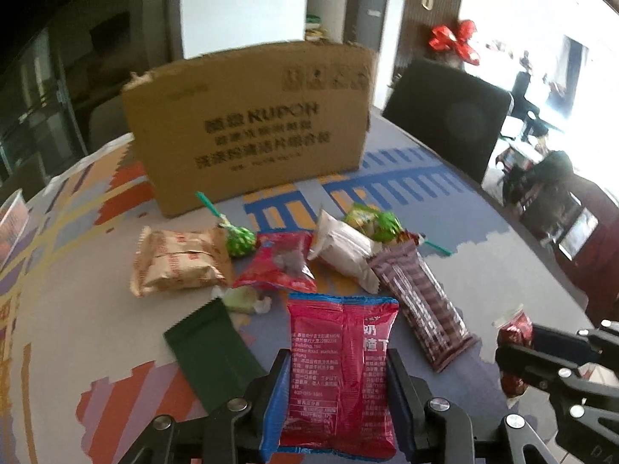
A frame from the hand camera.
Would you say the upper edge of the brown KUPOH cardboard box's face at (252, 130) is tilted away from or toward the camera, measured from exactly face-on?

toward

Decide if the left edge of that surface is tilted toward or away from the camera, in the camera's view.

toward

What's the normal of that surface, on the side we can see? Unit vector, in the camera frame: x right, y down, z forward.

(0.34, 0.69, -0.64)

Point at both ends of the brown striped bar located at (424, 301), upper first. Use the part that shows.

(388, 244) and (457, 361)

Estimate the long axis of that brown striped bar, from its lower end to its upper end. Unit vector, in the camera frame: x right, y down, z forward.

(-0.43, -0.77, 0.48)

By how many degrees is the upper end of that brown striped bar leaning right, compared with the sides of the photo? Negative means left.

-31

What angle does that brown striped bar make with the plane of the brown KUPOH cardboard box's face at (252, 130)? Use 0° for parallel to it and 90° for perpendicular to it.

78°

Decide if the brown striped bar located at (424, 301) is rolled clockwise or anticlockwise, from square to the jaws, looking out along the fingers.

anticlockwise

